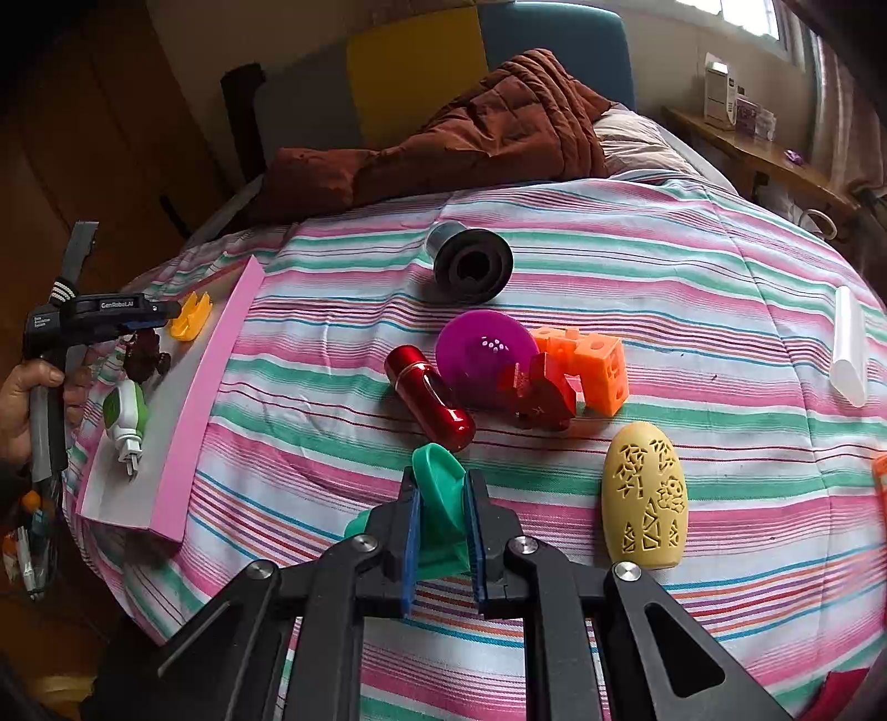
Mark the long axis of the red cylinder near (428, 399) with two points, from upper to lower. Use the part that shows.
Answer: (393, 349) and (463, 448)
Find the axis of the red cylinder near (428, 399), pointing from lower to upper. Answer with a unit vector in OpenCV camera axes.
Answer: (-0.53, -0.65, 0.54)
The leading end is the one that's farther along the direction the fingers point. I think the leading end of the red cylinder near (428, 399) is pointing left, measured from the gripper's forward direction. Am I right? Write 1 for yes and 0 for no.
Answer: 1
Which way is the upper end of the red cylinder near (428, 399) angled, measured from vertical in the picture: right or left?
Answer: Left
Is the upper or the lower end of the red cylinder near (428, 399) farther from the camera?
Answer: Upper
